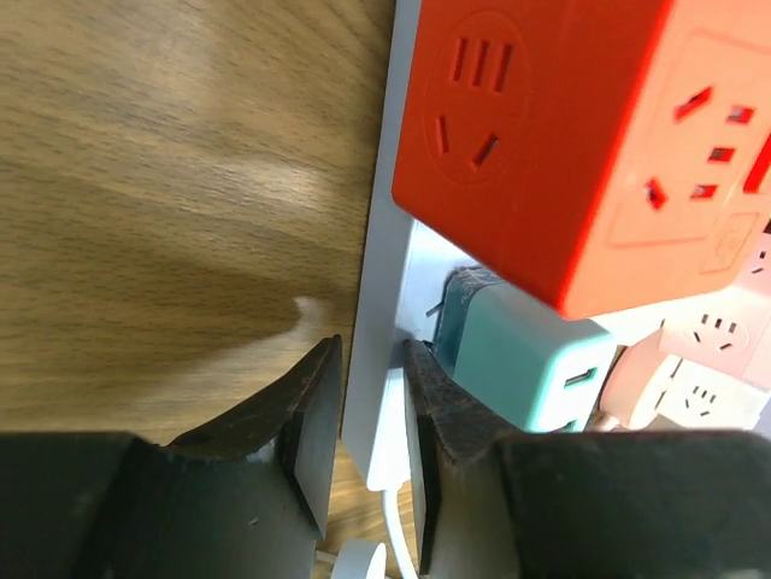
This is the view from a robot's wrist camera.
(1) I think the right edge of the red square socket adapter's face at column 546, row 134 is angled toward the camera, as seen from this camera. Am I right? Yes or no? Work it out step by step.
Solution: Normal (right, down, forward): [-0.83, 0.18, -0.52]
Result: Yes
